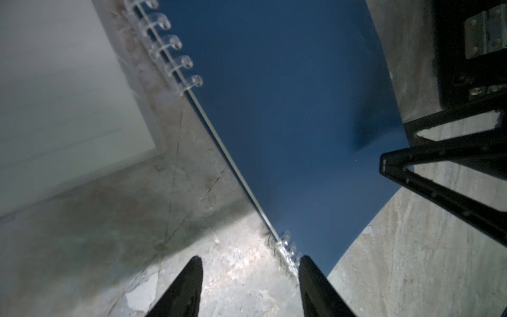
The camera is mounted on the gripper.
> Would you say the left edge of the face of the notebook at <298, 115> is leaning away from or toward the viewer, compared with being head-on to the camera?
toward the viewer
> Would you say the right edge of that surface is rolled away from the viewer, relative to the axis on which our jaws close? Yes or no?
yes
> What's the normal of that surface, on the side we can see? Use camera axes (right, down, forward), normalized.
(0.37, 0.09, -0.93)
